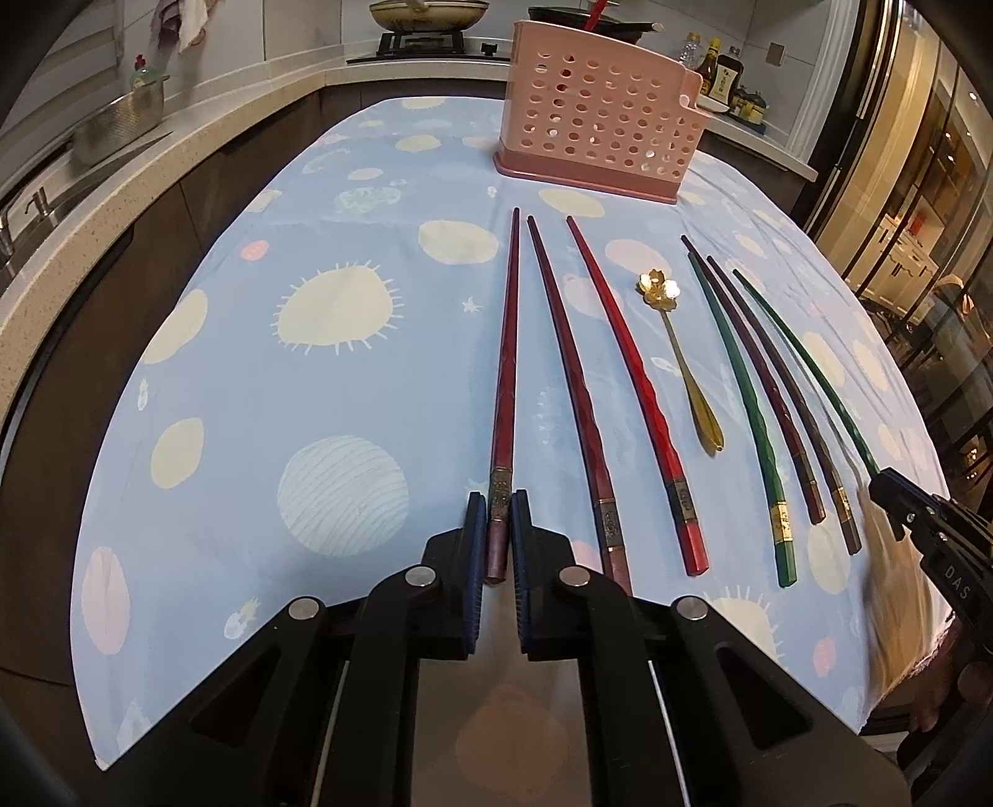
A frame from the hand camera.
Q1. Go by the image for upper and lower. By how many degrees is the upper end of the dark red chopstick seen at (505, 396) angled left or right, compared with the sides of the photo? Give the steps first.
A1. Ends: upper (516, 208); lower (493, 584)
Result: 3° right

